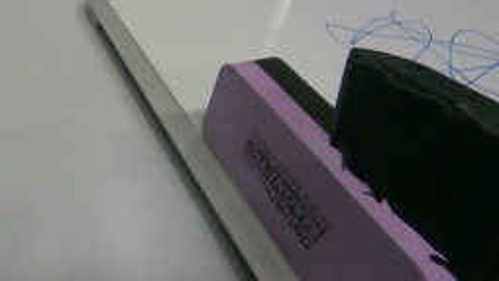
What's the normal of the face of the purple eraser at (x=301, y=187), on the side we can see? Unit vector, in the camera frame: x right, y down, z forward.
x=-0.77, y=0.15, z=-0.62

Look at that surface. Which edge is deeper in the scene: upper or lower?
lower

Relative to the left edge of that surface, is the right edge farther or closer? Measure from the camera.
closer

